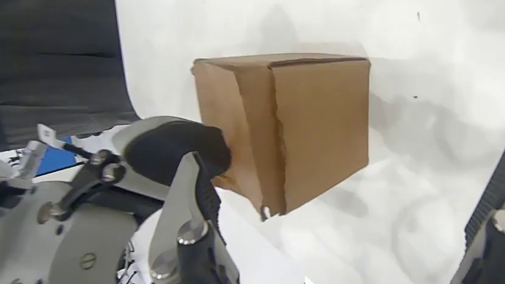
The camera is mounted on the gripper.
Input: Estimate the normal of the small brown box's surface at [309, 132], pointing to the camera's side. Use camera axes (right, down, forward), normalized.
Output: (0.53, 0.20, -0.82)
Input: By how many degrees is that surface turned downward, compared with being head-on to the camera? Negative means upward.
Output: 14
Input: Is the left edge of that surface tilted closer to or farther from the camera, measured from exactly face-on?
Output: closer
